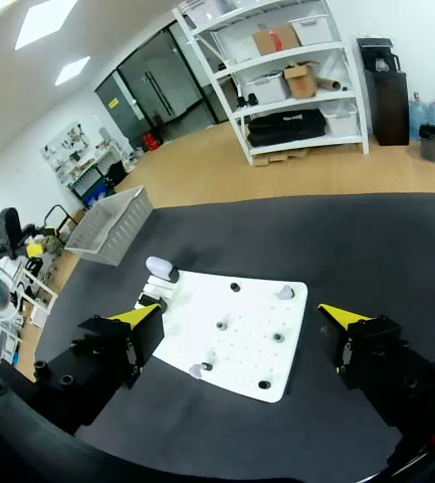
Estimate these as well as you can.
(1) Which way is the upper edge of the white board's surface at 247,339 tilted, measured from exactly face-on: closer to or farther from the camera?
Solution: farther
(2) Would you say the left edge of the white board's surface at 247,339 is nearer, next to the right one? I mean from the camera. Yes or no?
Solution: no
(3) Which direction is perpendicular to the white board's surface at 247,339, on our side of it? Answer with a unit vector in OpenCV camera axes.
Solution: [-0.45, -0.61, -0.65]
